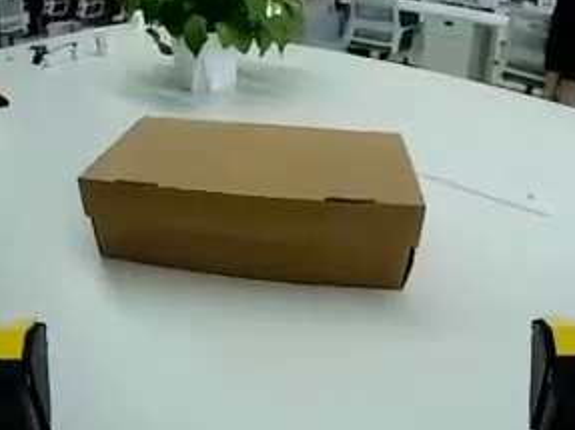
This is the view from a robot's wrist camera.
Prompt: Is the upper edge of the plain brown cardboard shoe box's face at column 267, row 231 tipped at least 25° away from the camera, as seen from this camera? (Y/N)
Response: N

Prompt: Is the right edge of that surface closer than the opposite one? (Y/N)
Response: Y

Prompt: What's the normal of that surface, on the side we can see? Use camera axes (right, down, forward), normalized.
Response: (-0.11, 0.57, -0.82)

